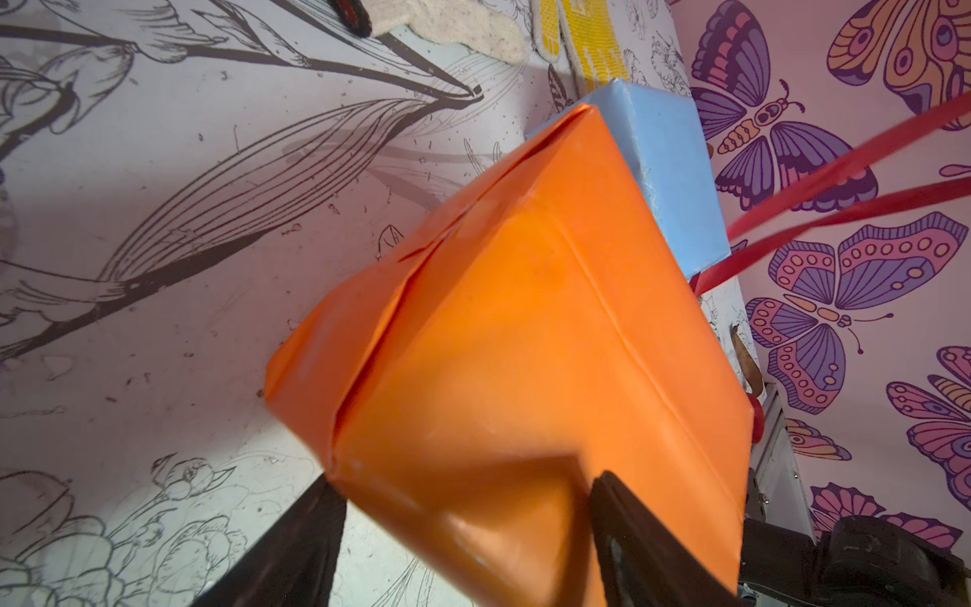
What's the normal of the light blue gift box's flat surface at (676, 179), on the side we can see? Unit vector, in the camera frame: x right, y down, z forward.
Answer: (0.62, -0.12, -0.78)
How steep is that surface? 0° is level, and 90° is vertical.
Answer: 1 deg
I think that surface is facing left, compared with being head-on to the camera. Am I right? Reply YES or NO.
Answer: NO
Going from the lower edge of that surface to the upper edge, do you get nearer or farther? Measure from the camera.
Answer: farther
